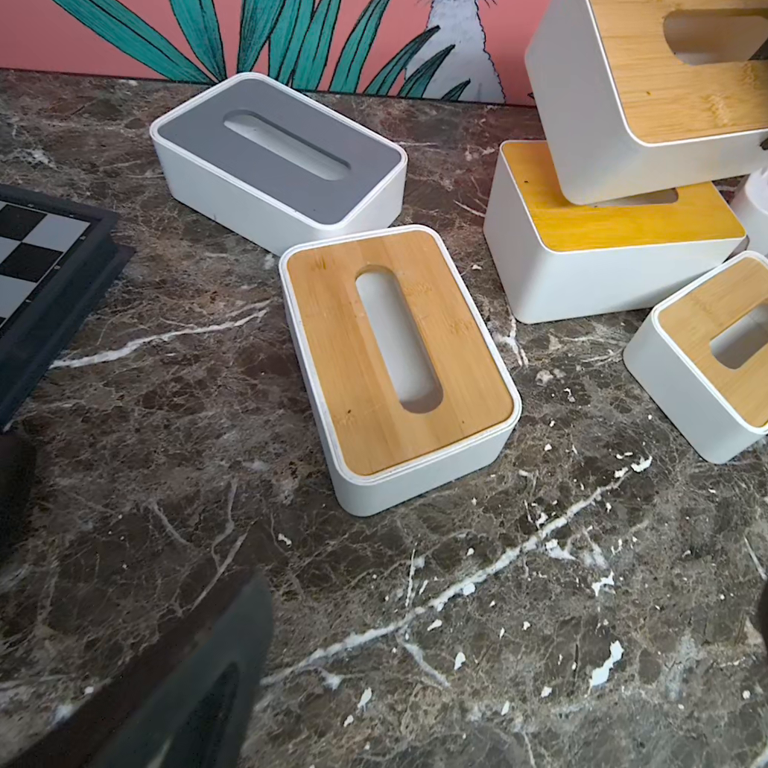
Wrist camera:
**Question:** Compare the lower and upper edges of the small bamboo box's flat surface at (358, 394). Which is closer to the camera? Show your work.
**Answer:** Normal (right, down, forward): [0.03, -0.48, -0.88]
Result: Lower.

